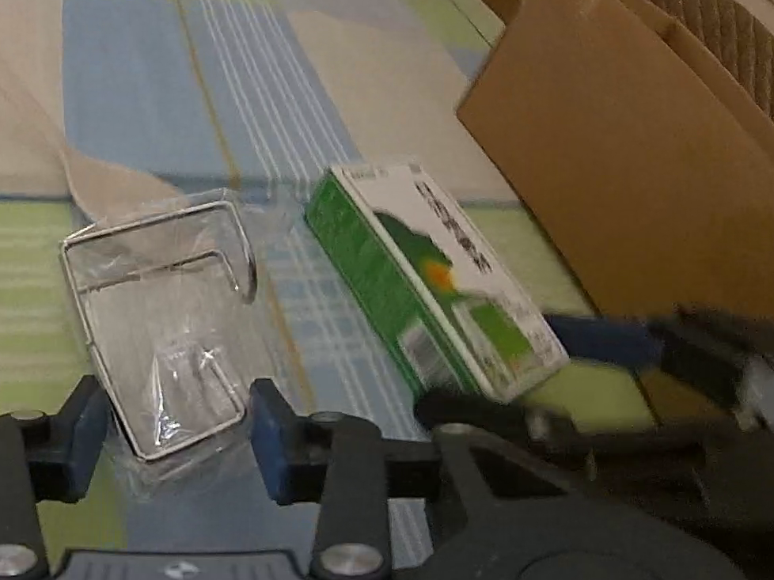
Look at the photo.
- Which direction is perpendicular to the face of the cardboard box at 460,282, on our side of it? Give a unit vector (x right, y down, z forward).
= x=0.44, y=-0.57, z=-0.69
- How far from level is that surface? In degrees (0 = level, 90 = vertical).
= 5 degrees
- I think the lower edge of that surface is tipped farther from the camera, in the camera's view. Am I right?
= no
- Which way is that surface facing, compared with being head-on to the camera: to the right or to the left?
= right
